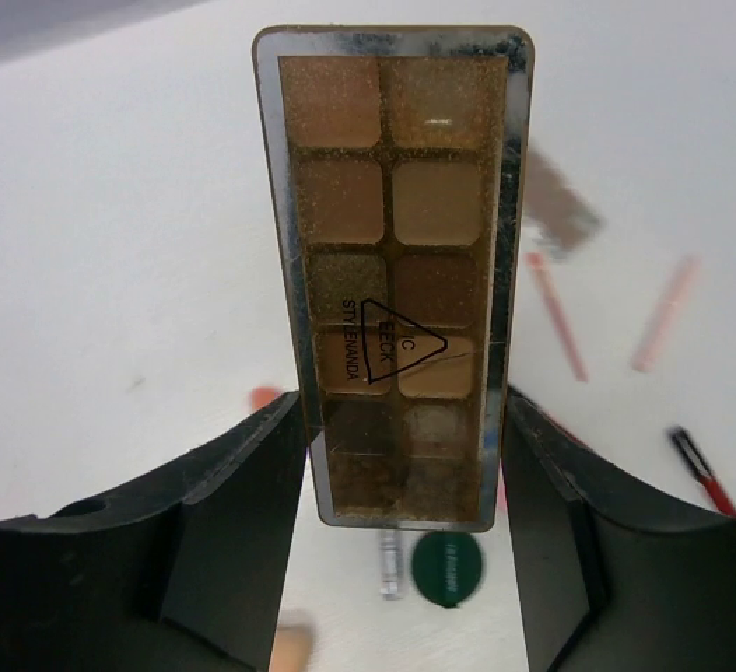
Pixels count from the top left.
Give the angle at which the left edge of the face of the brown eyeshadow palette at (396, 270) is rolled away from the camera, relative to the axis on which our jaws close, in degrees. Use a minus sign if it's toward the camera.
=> 2
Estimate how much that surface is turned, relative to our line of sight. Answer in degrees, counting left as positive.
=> 5
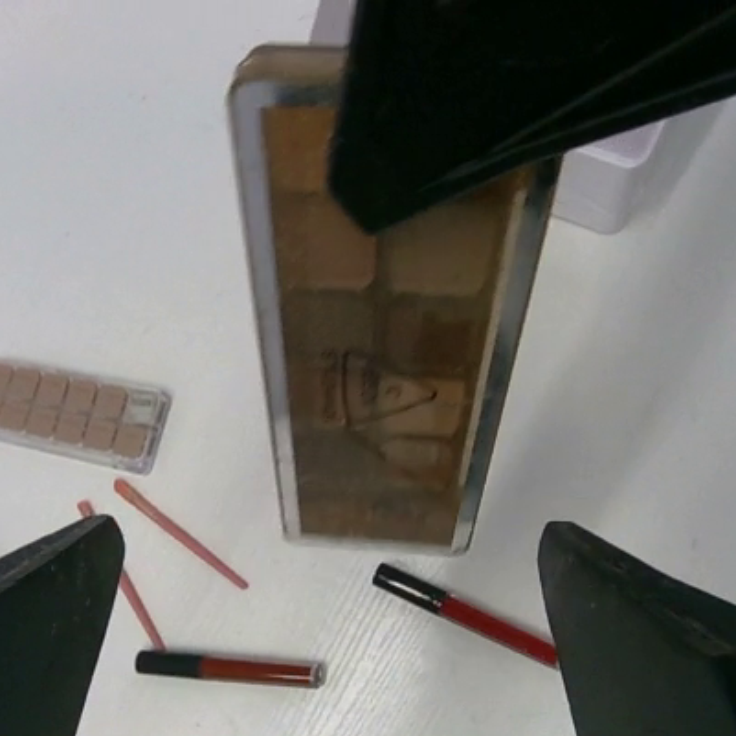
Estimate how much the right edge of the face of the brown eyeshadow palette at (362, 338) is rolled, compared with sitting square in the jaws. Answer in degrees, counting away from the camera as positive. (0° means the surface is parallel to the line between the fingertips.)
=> -8
